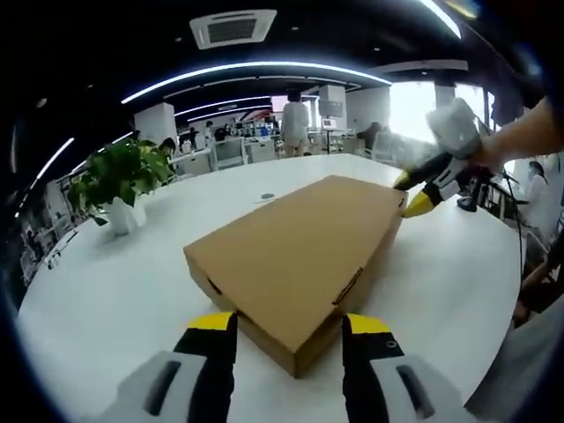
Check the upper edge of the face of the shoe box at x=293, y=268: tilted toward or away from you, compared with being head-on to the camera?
away
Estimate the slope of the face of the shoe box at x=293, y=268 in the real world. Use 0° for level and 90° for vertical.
1 degree
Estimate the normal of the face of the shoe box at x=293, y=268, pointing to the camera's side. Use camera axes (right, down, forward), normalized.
x=-0.08, y=-0.89, z=-0.45
